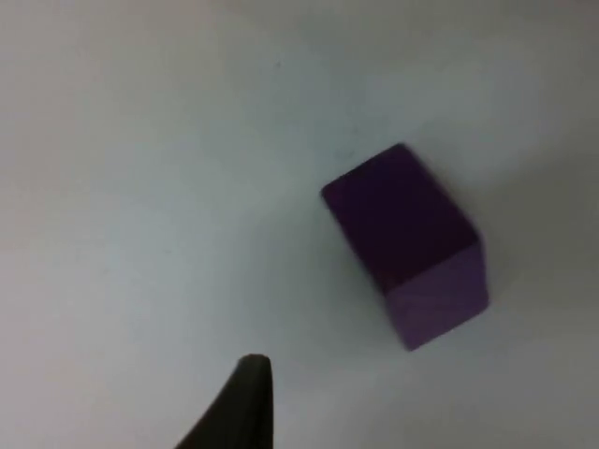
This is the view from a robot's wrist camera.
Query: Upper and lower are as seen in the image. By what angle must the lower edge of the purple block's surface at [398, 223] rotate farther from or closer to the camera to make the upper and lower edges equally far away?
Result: Turn it 35° farther from the camera
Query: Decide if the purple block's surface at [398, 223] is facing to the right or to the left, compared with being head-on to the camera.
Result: To the left
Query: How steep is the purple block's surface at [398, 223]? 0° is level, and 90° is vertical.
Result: 47°
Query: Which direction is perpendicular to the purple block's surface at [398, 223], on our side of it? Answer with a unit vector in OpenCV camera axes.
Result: x=-0.29, y=-0.57, z=-0.77
